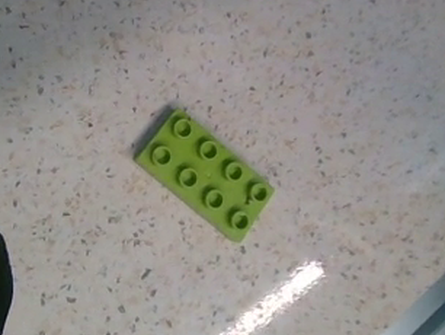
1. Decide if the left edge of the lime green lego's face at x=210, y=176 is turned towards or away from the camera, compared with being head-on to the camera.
towards the camera
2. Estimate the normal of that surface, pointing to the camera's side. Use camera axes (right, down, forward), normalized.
x=0.34, y=-0.04, z=-0.94
